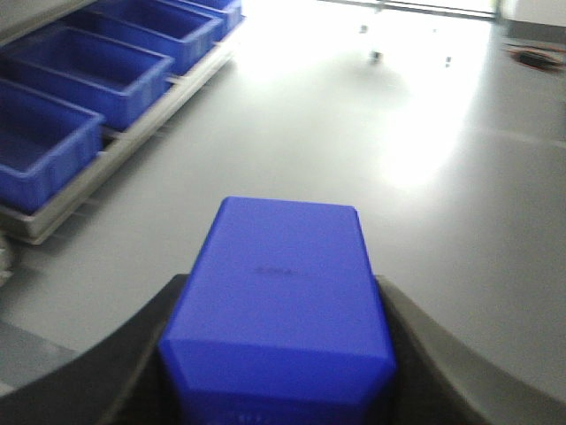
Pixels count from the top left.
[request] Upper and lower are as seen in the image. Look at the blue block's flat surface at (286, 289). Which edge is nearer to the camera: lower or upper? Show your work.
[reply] Normal (right, down, forward): x=0.07, y=-0.86, z=-0.51
Result: the lower edge
